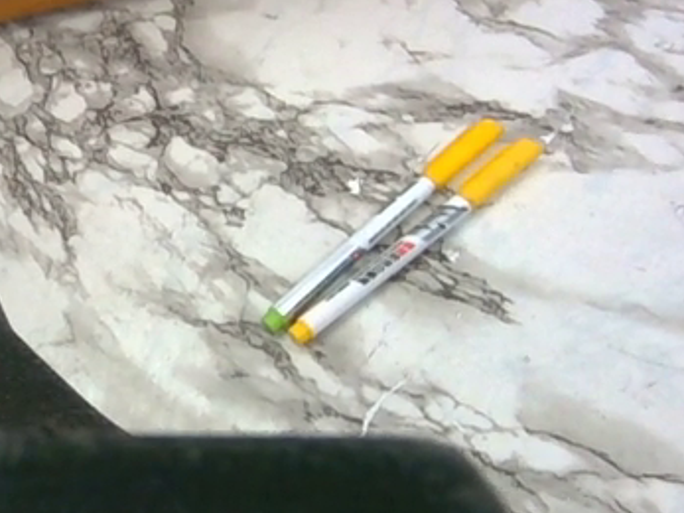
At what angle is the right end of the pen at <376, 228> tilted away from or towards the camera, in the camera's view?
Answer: away by 21 degrees
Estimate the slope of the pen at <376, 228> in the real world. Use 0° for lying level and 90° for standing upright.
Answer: 0 degrees
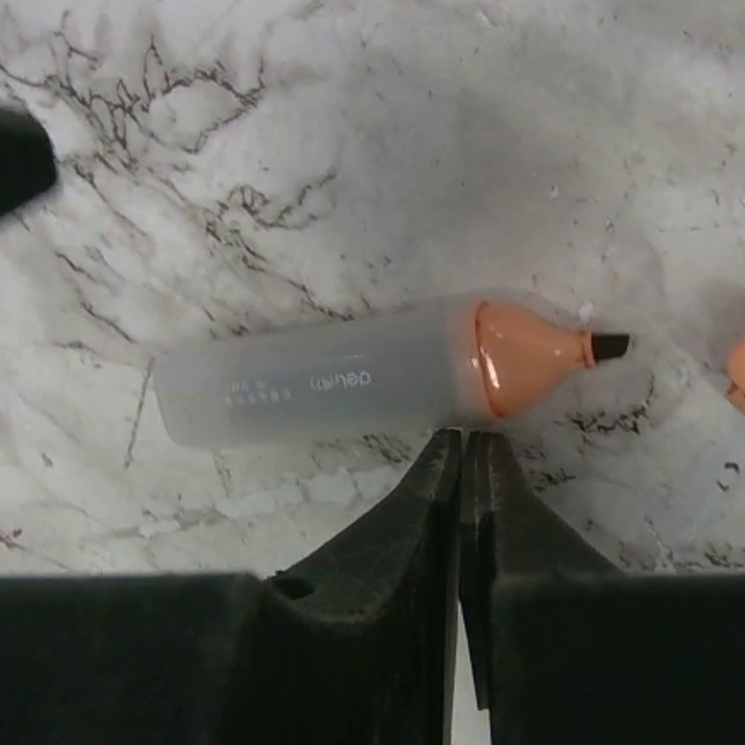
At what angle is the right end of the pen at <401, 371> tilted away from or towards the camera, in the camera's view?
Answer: towards by 29 degrees
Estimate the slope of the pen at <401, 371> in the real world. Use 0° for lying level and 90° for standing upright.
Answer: 2 degrees
